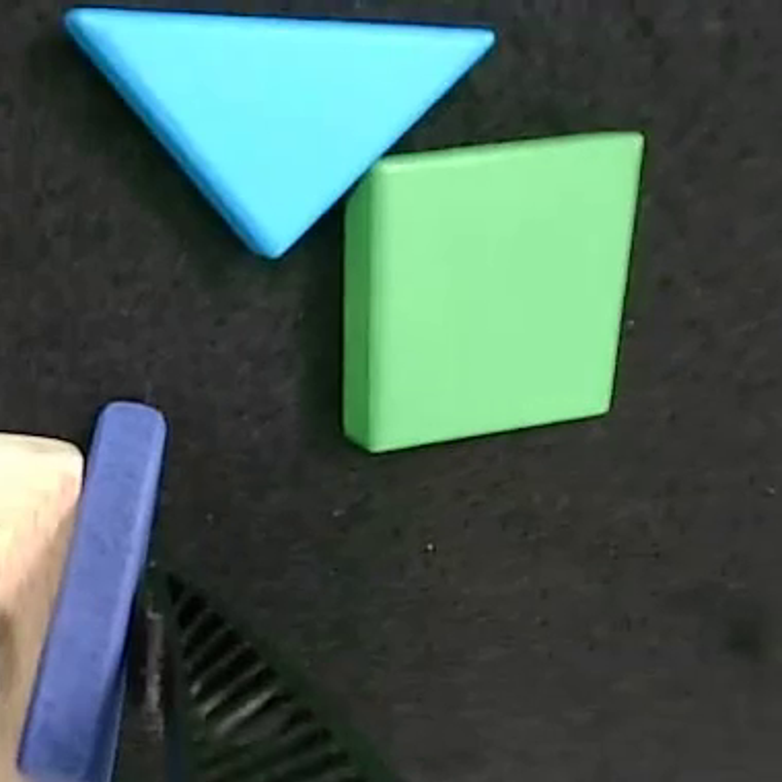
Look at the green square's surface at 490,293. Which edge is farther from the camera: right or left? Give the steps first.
Normal (right, down, forward): x=0.45, y=0.26, z=-0.85
Result: Right.

